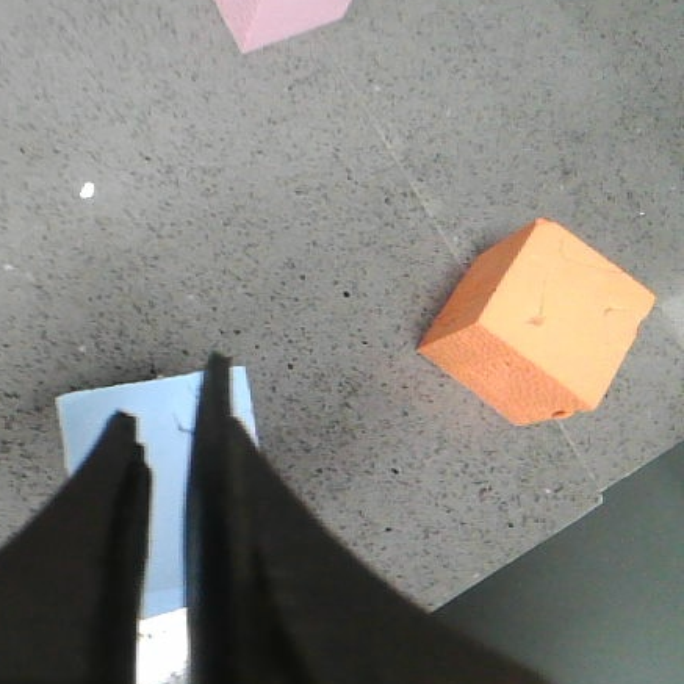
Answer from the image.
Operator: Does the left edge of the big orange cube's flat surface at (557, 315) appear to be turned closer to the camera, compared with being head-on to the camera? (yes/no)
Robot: yes
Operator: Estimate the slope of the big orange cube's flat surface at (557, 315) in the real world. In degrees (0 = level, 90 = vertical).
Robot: 1°
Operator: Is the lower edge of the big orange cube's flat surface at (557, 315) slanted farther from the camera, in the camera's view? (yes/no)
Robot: no
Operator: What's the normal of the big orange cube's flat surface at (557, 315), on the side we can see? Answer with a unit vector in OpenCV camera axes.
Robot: (0.33, -0.23, -0.92)
